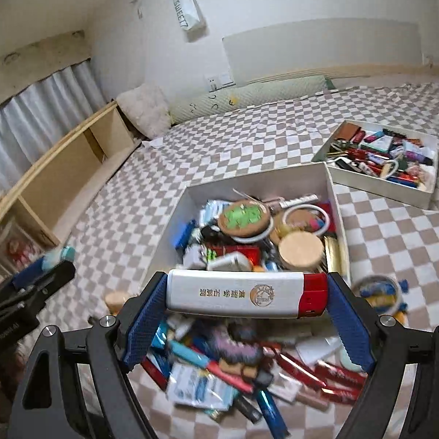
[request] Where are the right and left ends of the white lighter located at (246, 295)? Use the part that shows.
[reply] (327, 295) and (166, 289)
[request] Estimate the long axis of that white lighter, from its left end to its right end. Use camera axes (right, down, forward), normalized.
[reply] x=0.98, y=0.02, z=-0.19
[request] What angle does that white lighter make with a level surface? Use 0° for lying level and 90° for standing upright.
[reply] 12°
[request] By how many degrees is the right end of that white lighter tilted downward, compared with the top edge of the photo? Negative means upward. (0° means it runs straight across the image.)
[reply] 2
